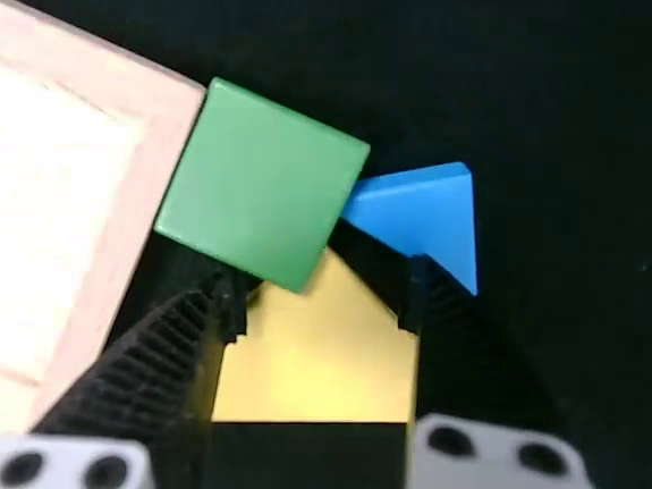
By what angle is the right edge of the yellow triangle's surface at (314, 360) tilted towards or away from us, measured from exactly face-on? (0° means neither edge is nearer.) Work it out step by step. Normal (right, down, forward): [0.08, 0.42, -0.91]
Result: away from us by 4 deg
